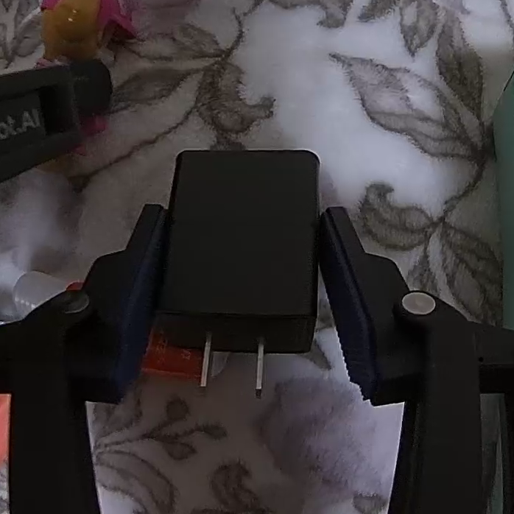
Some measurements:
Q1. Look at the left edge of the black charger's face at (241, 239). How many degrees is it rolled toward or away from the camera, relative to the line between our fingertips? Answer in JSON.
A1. {"direction": "away", "degrees": 3}

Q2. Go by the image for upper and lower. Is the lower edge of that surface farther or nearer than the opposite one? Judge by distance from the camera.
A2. nearer

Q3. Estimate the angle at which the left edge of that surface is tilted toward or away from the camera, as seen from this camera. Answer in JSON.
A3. {"direction": "away", "degrees": 3}

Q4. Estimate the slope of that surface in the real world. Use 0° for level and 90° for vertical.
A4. 23 deg

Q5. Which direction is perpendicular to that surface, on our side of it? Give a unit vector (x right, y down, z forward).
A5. (-0.02, -0.49, -0.87)

